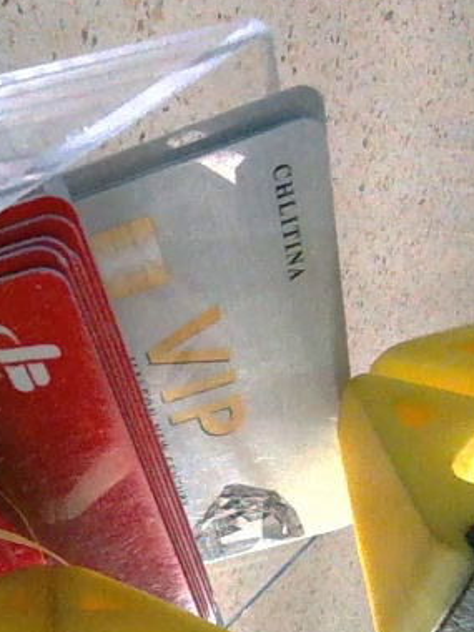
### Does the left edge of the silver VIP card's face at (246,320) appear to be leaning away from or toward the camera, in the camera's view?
Toward.

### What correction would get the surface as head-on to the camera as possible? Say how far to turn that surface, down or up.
Turn it up by 36°.

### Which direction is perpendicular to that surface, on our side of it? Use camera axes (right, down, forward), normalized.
(0.28, 0.55, -0.78)

